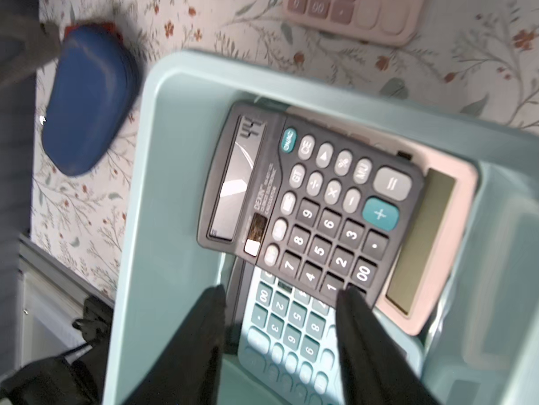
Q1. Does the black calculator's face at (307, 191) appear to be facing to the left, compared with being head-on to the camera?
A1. yep

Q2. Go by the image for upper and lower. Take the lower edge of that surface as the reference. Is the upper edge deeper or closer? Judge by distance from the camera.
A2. closer

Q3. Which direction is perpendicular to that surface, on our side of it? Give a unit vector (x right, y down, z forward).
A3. x=-0.32, y=0.31, z=-0.89

